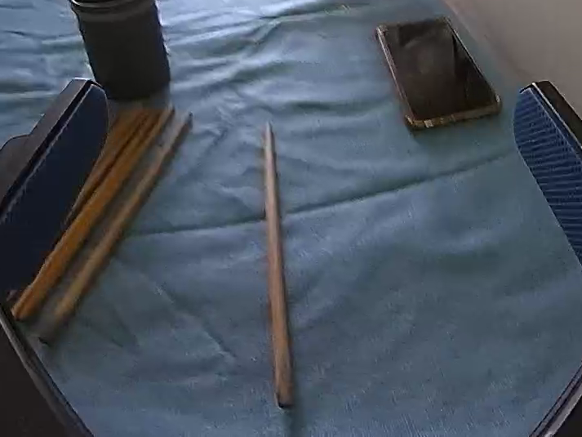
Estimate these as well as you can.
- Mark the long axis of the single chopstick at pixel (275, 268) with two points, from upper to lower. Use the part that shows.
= (268, 123) and (286, 408)
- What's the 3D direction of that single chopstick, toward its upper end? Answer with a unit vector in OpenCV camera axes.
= [-0.06, -0.74, 0.67]
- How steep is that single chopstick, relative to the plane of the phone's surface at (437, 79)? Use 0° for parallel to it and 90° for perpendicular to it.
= 3 degrees
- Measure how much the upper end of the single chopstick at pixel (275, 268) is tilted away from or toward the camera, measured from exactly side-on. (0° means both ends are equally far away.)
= away from the camera by 40 degrees
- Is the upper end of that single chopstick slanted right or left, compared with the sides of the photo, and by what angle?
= left by 3 degrees
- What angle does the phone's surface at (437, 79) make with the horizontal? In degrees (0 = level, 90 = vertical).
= 4 degrees
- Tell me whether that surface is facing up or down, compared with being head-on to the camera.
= up
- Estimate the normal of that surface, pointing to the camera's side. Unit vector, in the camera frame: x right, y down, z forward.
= [-0.16, -0.62, -0.77]
